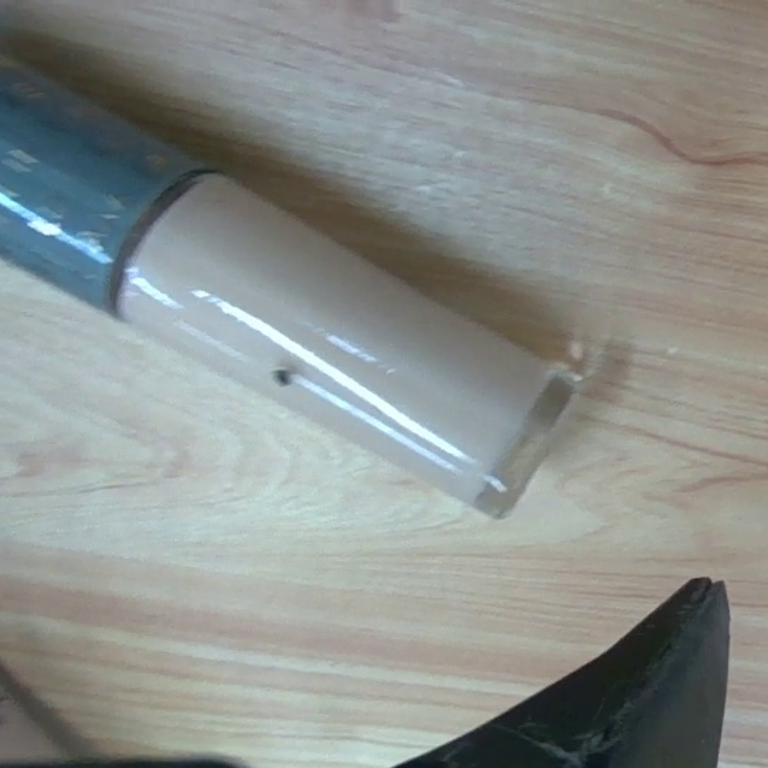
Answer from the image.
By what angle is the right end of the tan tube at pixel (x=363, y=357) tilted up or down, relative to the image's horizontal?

Down by 29 degrees

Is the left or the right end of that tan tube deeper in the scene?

The left end

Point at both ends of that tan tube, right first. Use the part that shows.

(x=544, y=457) and (x=143, y=234)

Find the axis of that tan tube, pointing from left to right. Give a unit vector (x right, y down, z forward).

(0.85, 0.50, -0.14)

